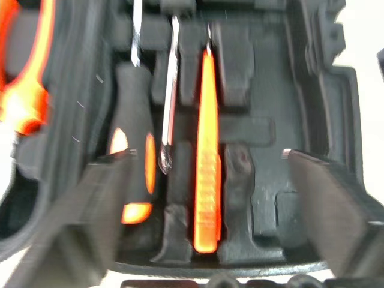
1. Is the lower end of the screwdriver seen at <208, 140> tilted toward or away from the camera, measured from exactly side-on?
Toward
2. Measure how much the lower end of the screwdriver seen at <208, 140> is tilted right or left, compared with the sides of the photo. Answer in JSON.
{"direction": "none", "degrees": 0}
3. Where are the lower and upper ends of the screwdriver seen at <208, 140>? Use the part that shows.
<207, 253> and <208, 25>
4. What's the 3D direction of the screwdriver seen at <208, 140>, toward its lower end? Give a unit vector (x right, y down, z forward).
x=-0.02, y=0.95, z=-0.31
